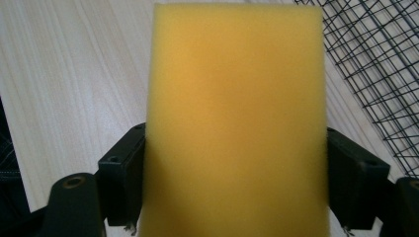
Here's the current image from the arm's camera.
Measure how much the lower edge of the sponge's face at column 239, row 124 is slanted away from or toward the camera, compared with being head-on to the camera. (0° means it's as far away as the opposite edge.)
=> 0°
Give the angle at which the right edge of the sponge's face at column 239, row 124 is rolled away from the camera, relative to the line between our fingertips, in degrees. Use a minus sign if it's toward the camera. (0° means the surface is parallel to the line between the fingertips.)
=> 0
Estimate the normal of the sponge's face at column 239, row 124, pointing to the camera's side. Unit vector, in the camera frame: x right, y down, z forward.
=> (0.01, -0.04, -1.00)
